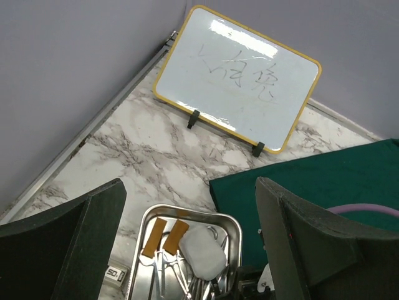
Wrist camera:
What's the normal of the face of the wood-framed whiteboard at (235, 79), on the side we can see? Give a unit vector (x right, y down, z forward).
x=-0.01, y=-0.02, z=-1.00
